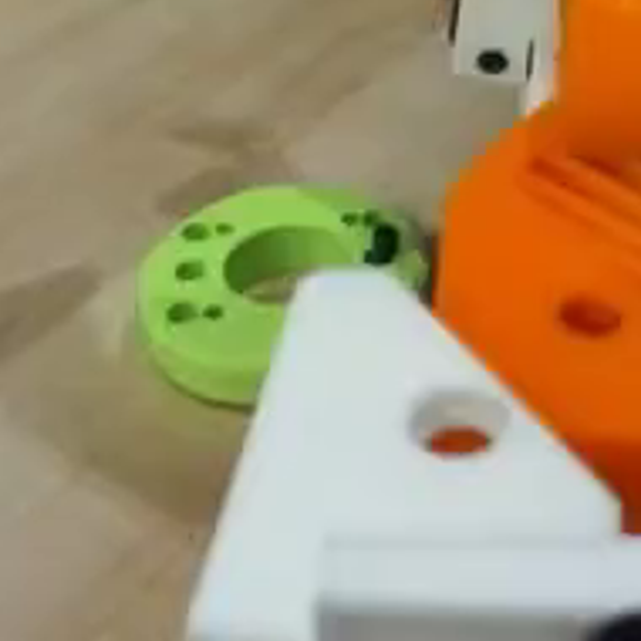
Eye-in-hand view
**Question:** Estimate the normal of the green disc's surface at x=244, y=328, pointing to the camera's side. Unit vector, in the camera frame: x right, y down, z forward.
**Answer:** [-0.09, -0.72, -0.69]

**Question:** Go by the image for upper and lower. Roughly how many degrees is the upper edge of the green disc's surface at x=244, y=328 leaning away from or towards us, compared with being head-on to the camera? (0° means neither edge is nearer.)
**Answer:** 47° away from us

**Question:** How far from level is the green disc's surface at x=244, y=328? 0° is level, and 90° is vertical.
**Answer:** 0°

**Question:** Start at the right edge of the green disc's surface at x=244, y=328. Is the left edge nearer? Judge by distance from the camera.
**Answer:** no

